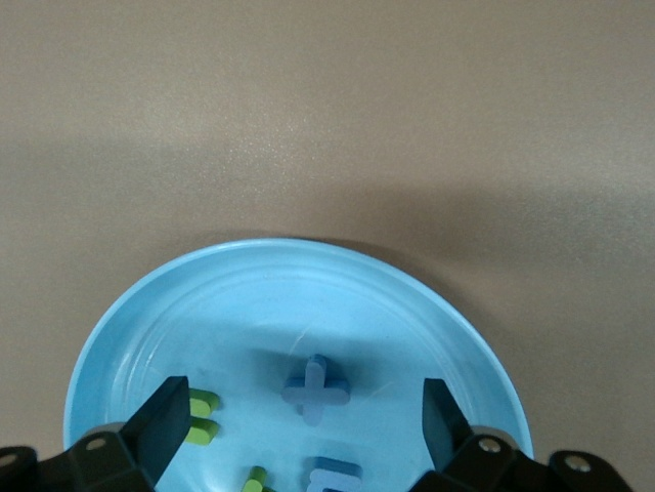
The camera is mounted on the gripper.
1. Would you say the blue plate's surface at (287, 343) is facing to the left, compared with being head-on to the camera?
Yes
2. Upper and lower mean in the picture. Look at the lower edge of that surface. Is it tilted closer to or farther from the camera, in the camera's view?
Farther
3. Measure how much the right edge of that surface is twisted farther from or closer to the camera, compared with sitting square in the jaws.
6° closer
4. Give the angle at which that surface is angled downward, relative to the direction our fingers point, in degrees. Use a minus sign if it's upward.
5
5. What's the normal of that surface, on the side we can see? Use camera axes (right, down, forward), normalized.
x=-0.12, y=0.17, z=-0.98
